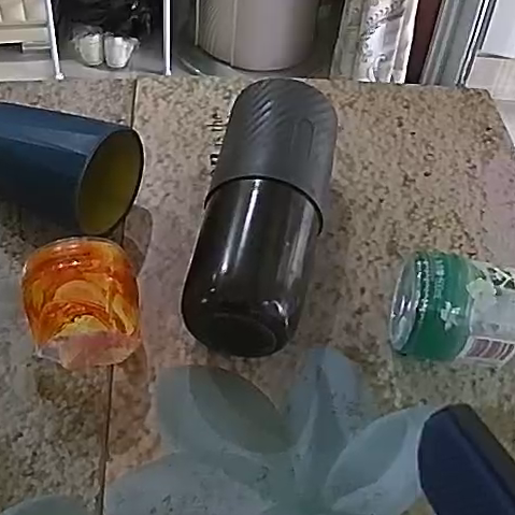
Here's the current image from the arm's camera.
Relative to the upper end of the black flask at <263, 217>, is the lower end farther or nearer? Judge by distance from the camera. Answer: Nearer
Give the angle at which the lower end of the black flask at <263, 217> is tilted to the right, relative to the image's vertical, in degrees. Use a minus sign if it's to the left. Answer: -9
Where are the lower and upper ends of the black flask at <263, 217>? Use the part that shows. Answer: <238, 357> and <284, 77>
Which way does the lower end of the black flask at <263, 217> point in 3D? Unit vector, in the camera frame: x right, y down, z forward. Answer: [-0.15, 0.86, -0.50]
